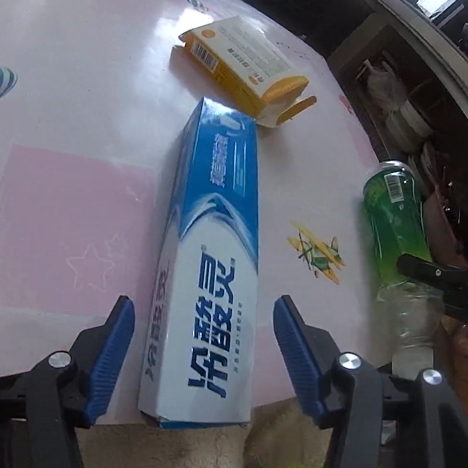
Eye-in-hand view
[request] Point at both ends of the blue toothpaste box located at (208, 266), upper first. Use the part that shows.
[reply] (224, 100) and (190, 430)
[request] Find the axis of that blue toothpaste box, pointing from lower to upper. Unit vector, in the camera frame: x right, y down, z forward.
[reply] x=0.05, y=-0.88, z=0.48
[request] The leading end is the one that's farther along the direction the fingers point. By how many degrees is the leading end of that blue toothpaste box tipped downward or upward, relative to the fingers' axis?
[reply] upward by 46°
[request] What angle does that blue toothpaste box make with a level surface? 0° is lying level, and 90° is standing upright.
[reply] 1°
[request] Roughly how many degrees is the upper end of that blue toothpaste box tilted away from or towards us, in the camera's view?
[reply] away from us by 31°
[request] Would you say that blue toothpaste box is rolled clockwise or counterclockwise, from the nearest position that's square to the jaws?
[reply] clockwise
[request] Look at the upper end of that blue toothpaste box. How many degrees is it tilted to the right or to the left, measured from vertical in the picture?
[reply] to the right by 6°
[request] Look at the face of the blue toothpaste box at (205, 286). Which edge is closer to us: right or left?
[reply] the left edge
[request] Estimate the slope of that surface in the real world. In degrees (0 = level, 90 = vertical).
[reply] 3°
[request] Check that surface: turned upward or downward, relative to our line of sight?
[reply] upward
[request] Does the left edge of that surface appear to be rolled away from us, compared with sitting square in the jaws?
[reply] no
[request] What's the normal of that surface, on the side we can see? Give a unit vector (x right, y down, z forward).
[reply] x=0.50, y=-0.40, z=-0.77
